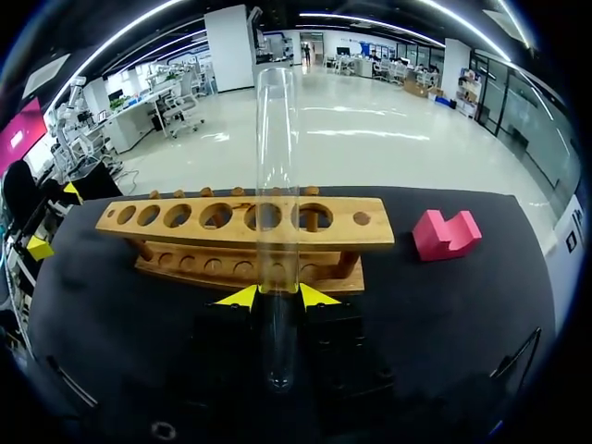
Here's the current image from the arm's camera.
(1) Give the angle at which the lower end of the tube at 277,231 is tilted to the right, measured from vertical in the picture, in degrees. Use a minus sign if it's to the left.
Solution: 0
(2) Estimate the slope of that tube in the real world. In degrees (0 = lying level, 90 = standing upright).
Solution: 43°
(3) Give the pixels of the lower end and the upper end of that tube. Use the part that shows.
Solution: 280,392 and 277,68
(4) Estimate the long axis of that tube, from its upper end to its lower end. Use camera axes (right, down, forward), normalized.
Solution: (0.00, 1.00, 0.06)
